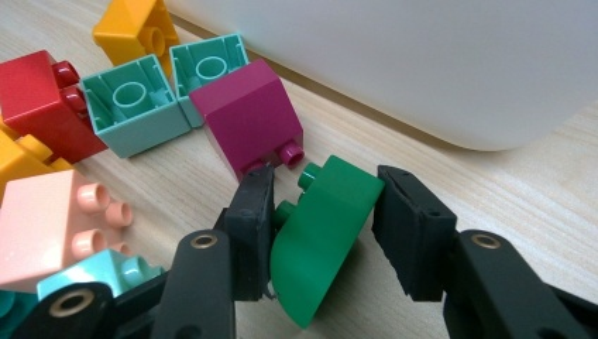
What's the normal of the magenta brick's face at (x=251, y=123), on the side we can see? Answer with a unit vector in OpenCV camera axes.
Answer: x=0.40, y=0.31, z=-0.86
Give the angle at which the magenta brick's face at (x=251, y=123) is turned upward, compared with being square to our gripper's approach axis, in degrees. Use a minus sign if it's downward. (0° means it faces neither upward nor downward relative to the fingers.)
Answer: -1
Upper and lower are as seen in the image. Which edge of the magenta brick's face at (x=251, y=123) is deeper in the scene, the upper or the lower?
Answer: The lower edge.
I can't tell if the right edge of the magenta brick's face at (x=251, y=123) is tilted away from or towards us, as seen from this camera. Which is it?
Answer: Away from us.
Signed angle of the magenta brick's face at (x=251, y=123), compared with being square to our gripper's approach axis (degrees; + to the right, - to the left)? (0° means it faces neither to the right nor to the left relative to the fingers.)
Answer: 23
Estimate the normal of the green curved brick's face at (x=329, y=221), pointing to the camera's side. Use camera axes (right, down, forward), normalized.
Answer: x=0.04, y=-0.50, z=-0.86
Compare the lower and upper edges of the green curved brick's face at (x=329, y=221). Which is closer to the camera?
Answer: The lower edge.
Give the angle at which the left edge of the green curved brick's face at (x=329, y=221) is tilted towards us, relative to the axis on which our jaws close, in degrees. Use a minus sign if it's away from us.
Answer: 2
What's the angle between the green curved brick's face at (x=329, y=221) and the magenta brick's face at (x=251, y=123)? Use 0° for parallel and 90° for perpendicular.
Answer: 53°.
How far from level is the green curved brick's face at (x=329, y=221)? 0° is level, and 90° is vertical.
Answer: 3°.
